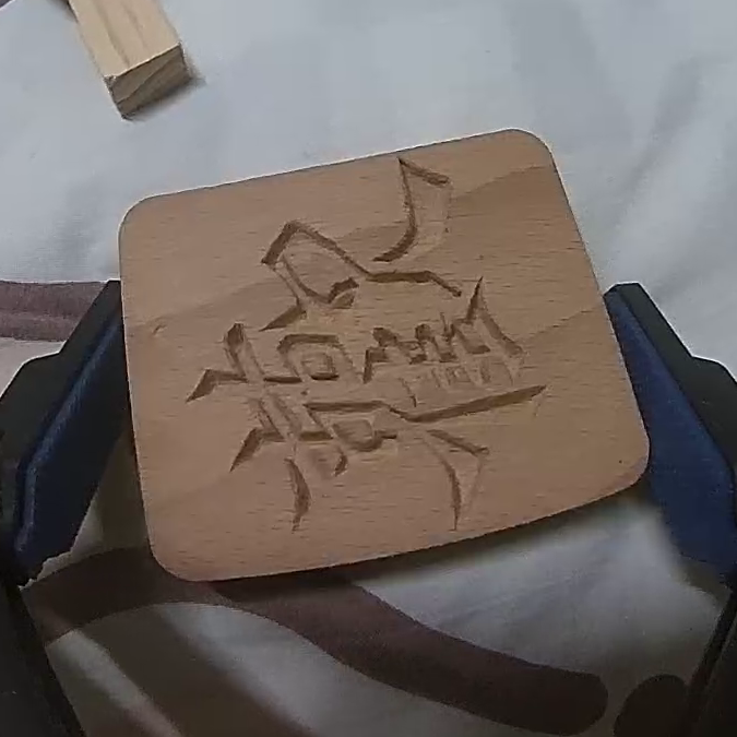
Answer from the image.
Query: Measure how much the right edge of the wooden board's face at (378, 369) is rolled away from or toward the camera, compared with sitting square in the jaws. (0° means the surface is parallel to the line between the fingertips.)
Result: 1° toward the camera
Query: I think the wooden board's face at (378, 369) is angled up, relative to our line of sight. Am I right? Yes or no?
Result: Yes
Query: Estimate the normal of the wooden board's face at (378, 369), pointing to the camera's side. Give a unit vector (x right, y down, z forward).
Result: x=-0.02, y=-0.19, z=-0.98
